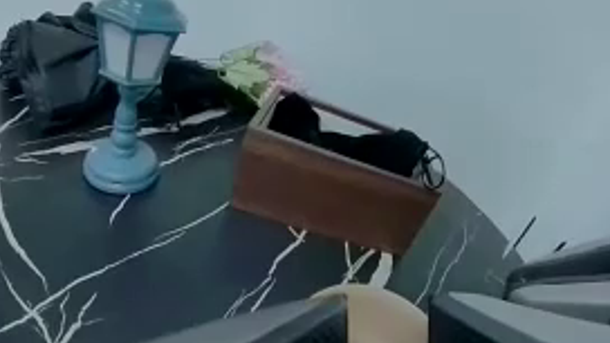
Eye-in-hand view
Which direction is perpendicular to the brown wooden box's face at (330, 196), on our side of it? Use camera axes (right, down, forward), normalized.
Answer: [-0.12, 0.52, -0.84]
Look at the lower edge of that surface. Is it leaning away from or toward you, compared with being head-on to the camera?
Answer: Away from me.
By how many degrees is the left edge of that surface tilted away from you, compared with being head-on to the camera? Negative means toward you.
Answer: 4
